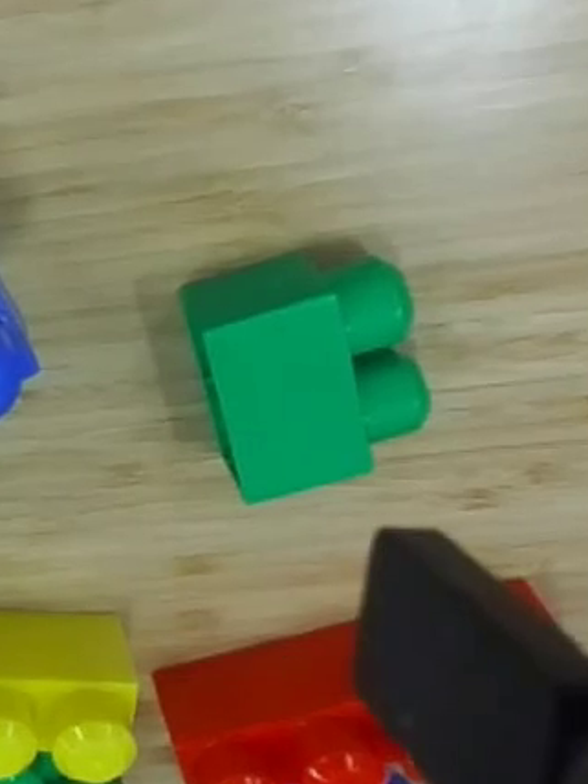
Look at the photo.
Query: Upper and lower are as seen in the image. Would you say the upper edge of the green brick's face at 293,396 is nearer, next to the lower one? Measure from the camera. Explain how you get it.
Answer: Normal (right, down, forward): [0.26, 0.48, -0.84]
Result: yep
